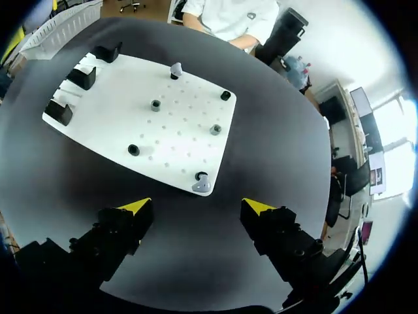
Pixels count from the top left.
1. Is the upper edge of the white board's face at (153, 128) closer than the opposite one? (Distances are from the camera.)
nope
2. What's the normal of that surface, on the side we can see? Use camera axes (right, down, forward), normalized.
x=0.34, y=-0.19, z=-0.92
